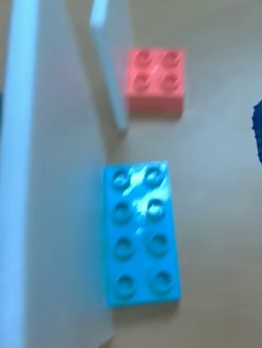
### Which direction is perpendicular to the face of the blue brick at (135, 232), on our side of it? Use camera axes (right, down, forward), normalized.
(-0.04, -0.24, -0.97)

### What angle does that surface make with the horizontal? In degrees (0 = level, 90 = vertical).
5 degrees

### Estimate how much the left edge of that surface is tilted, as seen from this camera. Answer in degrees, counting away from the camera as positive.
2

